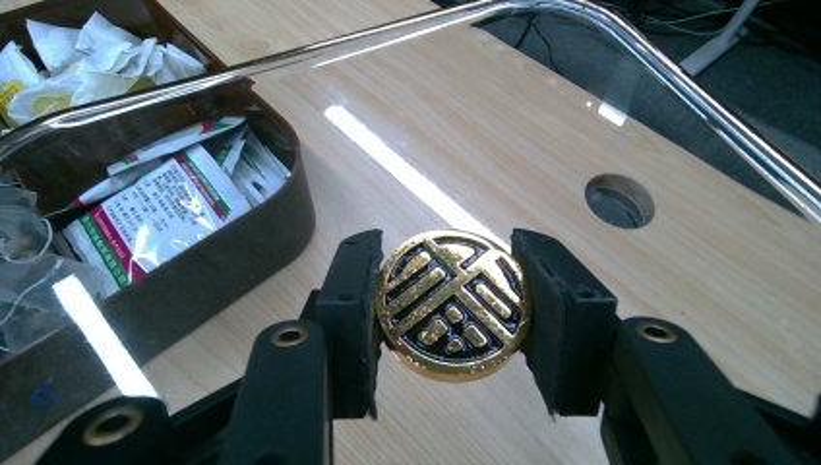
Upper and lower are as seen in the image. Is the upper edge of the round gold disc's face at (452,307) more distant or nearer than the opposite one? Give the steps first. Normal (right, down, forward): [-0.04, -0.44, -0.90]
Result: More distant
